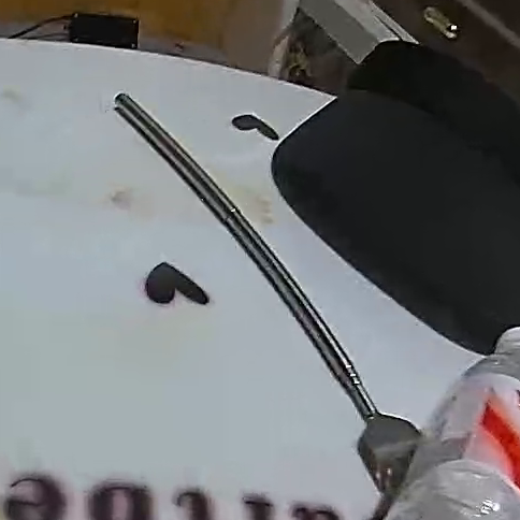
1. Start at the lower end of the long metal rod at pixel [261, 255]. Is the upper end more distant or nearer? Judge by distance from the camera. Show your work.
Ends: upper [115, 96]; lower [380, 435]
Axis, lower to upper (right, down, forward): x=-0.50, y=-0.66, z=0.55
Result: more distant
